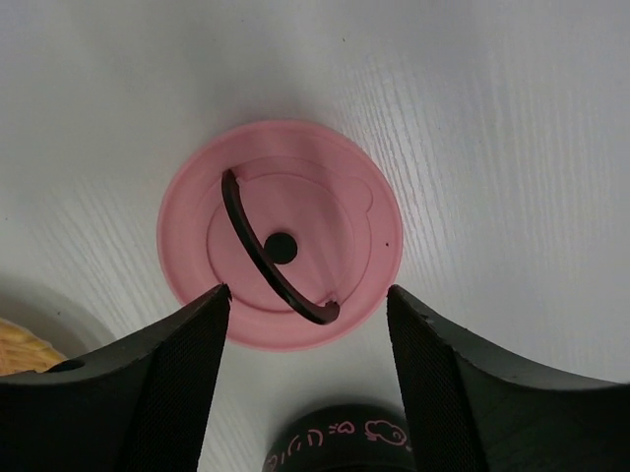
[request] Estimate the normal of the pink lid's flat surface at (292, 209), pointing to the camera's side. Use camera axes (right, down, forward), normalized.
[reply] (0.06, 0.33, -0.94)
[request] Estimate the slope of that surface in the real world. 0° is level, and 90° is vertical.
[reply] 1°
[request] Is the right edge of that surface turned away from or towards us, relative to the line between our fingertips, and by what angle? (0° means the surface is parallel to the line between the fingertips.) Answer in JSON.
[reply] {"direction": "away", "degrees": 3}
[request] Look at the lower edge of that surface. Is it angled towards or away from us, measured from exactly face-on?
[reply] away
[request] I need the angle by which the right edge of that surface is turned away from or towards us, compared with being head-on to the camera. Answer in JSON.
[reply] {"direction": "none", "degrees": 0}
